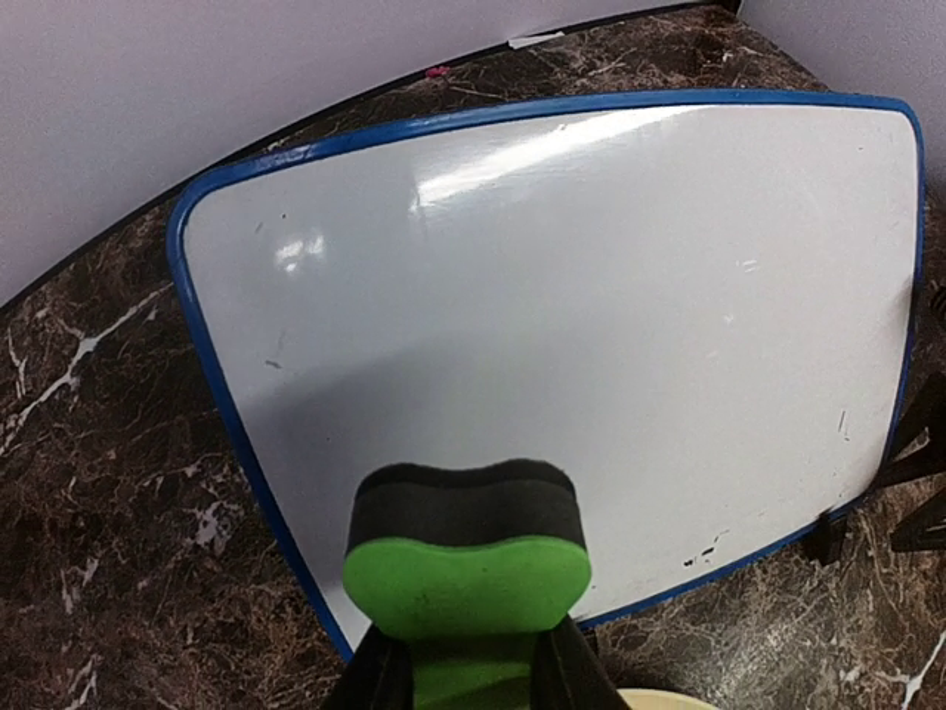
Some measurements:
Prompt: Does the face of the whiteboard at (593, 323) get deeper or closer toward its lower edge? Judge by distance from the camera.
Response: Deeper

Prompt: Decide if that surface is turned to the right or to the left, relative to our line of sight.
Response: Right

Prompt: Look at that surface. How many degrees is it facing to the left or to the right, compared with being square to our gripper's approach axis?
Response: 9 degrees right

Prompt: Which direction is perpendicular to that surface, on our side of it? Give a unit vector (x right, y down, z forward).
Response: x=0.18, y=0.34, z=-0.92

